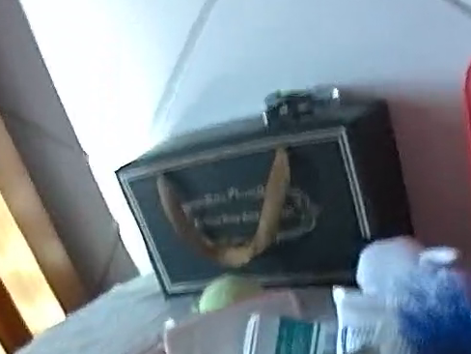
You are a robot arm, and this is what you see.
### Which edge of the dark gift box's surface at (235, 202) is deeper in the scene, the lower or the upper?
lower

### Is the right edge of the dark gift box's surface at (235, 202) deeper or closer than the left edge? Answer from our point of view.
closer

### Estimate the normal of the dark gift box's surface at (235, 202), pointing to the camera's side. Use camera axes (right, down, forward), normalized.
[-0.45, 0.31, -0.84]

